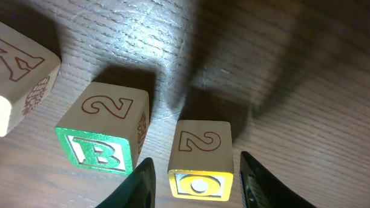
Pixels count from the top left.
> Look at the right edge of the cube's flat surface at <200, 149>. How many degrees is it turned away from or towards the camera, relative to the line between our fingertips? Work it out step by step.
Normal (right, down, forward): (-0.02, -0.77, -0.64)
Line between the fingertips: (1.00, 0.01, -0.04)
Result: 0 deg
